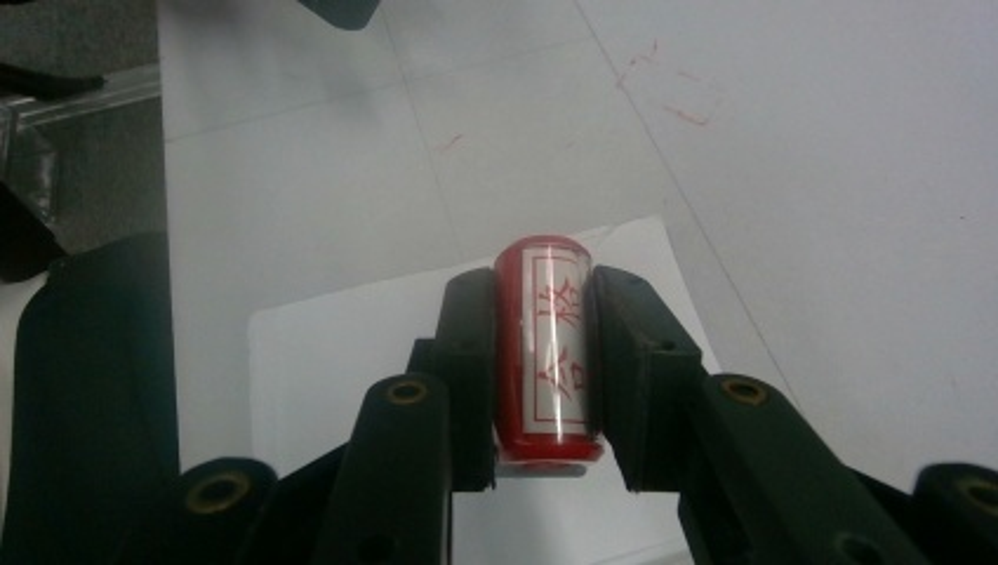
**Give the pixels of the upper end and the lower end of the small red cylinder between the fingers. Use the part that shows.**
(539,236) and (541,472)

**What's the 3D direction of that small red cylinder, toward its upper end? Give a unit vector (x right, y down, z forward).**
[0.02, -0.92, 0.40]

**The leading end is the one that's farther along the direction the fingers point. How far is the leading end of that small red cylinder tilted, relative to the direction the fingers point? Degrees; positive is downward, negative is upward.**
-49

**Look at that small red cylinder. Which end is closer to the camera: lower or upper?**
Lower

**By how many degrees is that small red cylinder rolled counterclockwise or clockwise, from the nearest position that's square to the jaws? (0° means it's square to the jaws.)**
2° CW

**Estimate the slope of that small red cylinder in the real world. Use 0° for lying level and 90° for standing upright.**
1°

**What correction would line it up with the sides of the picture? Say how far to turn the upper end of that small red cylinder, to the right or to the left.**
0°

